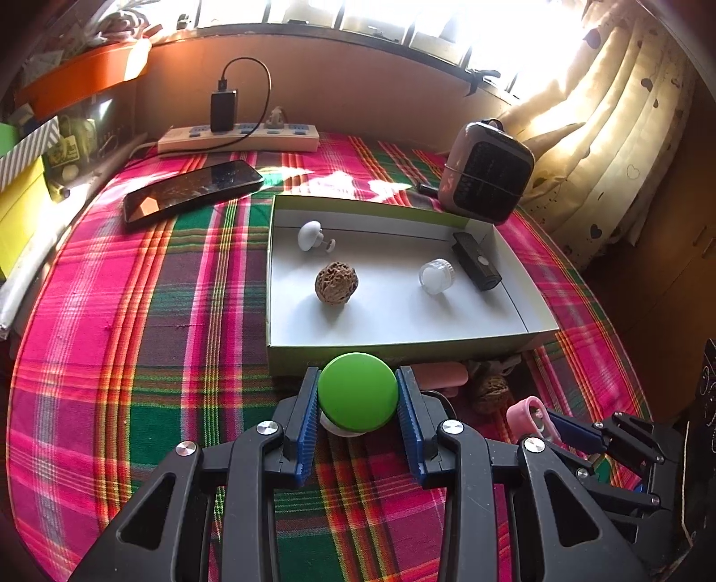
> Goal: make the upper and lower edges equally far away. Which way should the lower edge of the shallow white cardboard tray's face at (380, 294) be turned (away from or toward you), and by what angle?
turn it away from me by 41 degrees
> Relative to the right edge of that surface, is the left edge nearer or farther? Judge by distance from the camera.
nearer
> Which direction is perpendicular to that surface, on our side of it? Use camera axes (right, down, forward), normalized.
[0.24, -0.64, -0.73]
